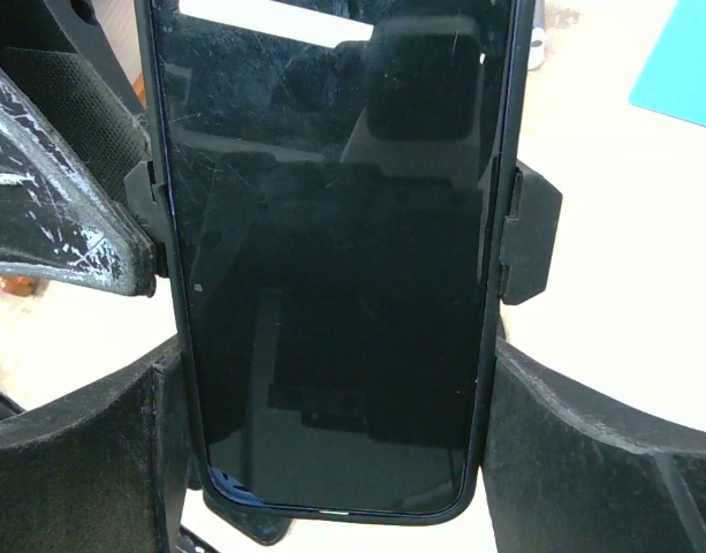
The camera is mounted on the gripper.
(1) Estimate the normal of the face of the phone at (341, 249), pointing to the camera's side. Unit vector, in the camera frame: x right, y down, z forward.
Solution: x=-0.05, y=0.33, z=-0.94
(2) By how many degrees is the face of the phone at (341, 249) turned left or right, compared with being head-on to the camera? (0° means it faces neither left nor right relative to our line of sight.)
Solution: 4 degrees left
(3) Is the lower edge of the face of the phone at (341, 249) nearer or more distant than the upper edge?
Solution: More distant
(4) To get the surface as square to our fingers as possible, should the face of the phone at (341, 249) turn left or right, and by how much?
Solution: Turn it 5 degrees right
